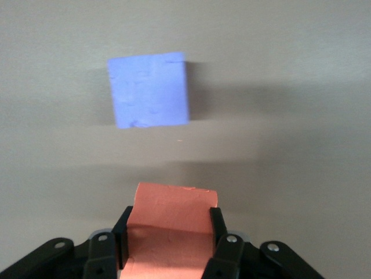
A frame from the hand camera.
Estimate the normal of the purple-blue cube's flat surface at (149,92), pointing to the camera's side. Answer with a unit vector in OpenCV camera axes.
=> x=0.03, y=0.21, z=-0.98
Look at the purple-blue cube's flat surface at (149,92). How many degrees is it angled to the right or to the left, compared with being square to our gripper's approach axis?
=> Right by 2 degrees
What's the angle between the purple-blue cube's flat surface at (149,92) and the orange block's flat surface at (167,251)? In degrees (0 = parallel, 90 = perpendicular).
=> 12 degrees
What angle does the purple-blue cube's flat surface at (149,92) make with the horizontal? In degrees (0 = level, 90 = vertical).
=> 3 degrees
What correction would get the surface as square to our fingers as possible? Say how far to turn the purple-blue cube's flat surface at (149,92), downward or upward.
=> Turn it up by 8 degrees
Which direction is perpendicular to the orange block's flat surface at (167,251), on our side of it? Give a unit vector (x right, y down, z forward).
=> x=-0.02, y=0.02, z=-1.00
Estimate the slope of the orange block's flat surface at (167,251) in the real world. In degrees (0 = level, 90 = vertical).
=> 13 degrees
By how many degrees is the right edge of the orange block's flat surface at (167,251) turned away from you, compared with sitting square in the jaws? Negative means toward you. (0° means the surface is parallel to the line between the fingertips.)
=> -1
